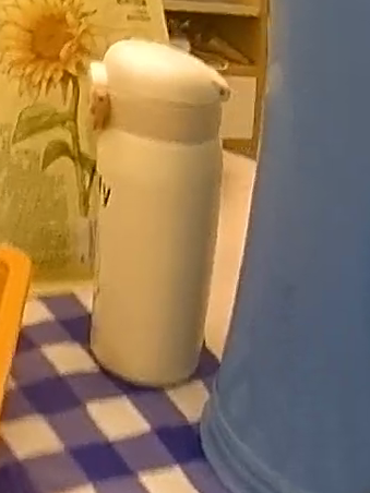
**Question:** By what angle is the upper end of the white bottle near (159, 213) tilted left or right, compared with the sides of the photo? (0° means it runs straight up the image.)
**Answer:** 2 degrees right.

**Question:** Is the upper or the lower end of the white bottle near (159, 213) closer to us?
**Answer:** The upper end.

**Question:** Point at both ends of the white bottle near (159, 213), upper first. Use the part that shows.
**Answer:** (157, 41) and (146, 385)

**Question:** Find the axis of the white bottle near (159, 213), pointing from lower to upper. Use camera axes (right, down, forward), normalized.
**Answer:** [0.11, -0.90, -0.42]

